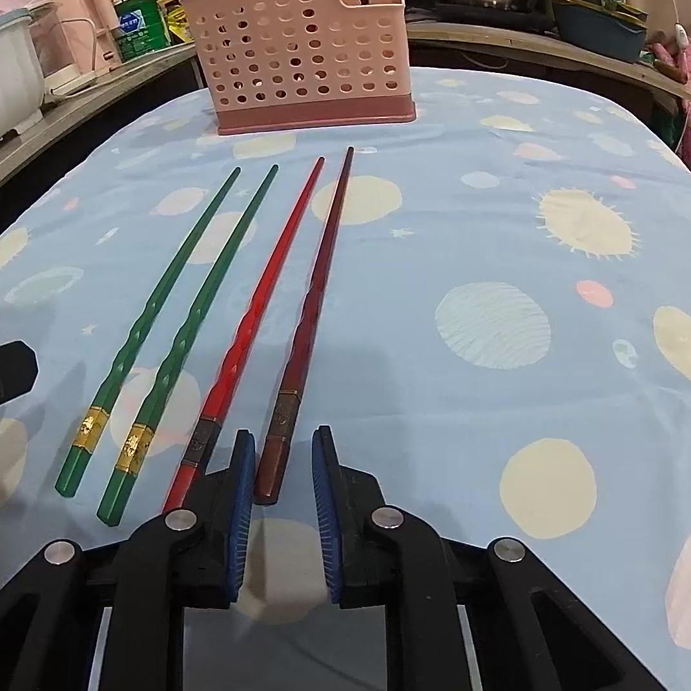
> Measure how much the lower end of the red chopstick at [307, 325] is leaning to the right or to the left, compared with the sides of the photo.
14 degrees left
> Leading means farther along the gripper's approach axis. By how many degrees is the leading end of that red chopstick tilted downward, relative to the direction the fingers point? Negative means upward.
-38
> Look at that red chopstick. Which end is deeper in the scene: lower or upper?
upper
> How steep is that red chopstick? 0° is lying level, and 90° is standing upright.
0 degrees
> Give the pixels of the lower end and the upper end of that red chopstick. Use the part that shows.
[261, 504] and [350, 147]
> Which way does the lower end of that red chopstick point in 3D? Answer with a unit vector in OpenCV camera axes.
x=-0.13, y=0.78, z=-0.61
